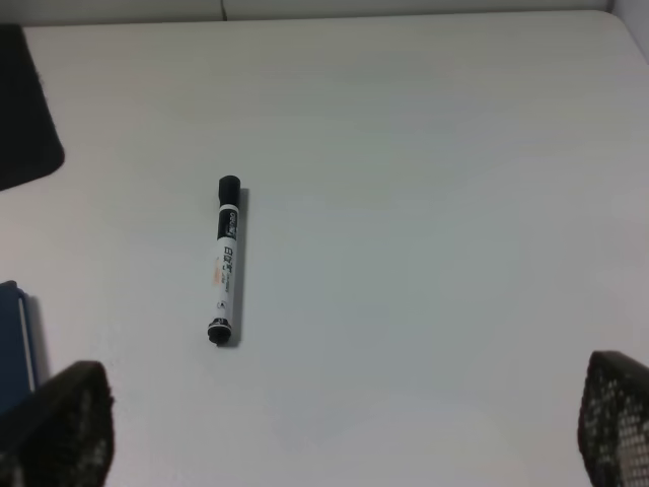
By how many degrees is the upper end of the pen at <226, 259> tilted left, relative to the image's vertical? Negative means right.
-3
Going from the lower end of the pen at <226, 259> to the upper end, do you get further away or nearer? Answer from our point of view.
Further away.
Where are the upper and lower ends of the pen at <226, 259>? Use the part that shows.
<230, 175> and <222, 344>
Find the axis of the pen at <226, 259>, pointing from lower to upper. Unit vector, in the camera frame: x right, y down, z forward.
(-0.06, -0.78, 0.63)
